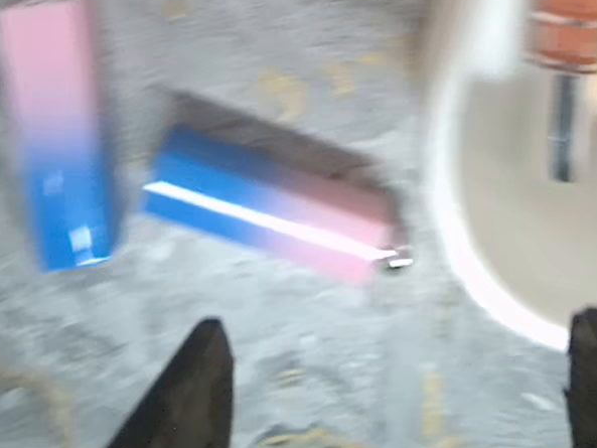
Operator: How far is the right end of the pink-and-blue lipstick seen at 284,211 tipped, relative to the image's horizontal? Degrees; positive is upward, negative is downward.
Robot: -18
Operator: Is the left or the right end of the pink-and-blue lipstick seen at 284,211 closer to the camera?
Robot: the left end
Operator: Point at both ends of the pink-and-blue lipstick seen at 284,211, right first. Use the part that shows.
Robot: 413,253 and 152,168
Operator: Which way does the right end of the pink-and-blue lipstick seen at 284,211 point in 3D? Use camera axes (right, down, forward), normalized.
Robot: x=0.94, y=0.29, z=0.19
